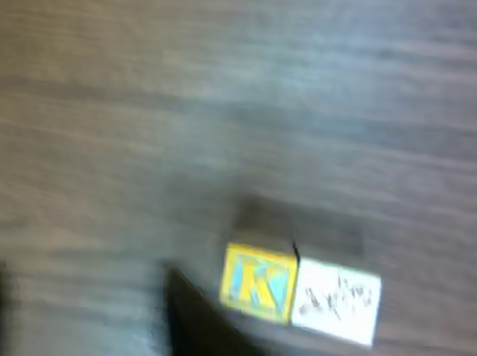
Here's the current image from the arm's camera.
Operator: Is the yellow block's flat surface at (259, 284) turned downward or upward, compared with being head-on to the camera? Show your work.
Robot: Normal (right, down, forward): x=-0.04, y=0.09, z=-0.99
Result: Downward
